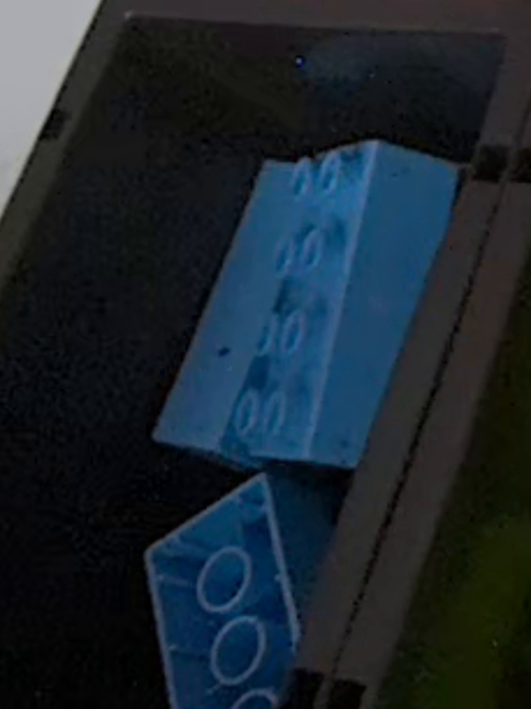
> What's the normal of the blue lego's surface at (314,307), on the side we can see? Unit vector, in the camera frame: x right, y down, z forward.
[-0.86, -0.25, -0.44]
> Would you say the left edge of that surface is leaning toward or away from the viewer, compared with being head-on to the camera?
Away.
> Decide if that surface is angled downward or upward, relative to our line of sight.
Up.
